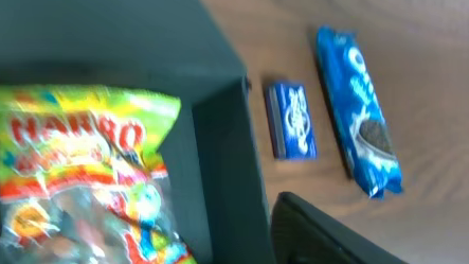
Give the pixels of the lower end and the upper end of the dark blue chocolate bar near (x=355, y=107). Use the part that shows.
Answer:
(x=383, y=196) and (x=330, y=25)
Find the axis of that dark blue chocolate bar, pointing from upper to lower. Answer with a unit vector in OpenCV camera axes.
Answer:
(0.16, 0.97, -0.18)
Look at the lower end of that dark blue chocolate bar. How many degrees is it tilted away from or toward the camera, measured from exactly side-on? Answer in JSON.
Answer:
{"direction": "toward", "degrees": 11}
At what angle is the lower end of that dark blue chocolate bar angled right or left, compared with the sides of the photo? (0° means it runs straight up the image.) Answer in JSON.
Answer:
{"direction": "right", "degrees": 17}
